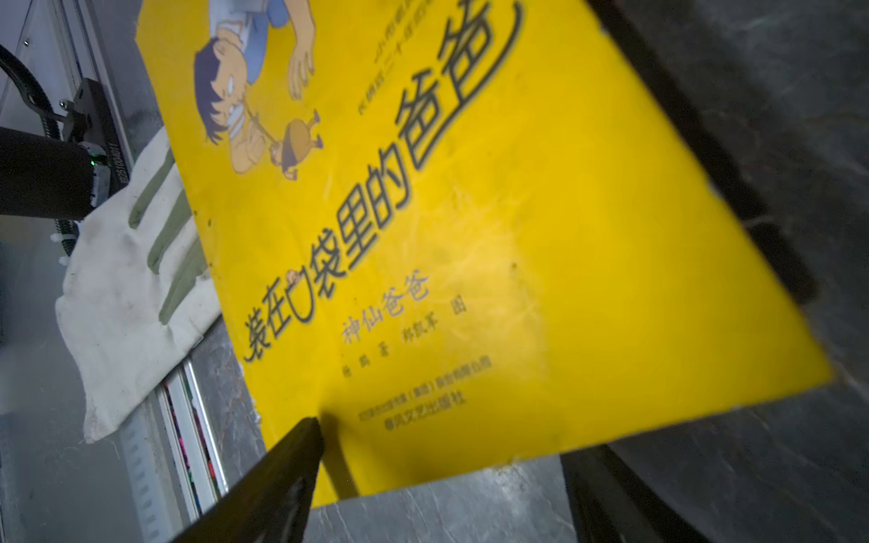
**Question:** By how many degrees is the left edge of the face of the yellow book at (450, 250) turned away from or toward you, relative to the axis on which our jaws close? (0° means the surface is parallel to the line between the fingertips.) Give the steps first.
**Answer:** Normal (right, down, forward): [-0.51, 0.08, -0.85]
Line between the fingertips: [1.00, 0.00, 0.00]
Result: away by 31 deg

